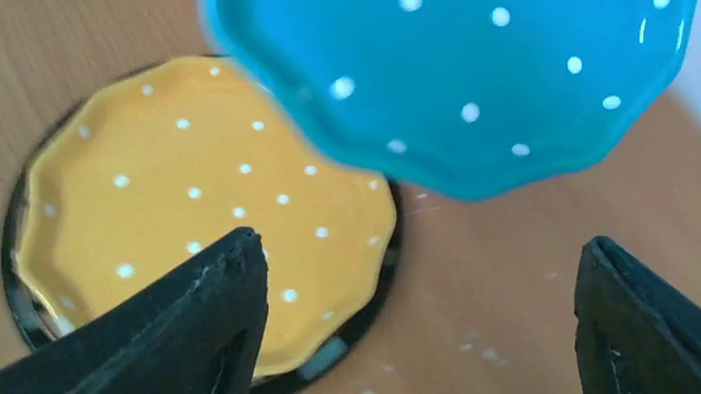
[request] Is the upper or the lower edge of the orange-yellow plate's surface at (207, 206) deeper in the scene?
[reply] upper
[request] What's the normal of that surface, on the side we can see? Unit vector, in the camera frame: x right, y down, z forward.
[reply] x=0.20, y=-0.36, z=-0.91
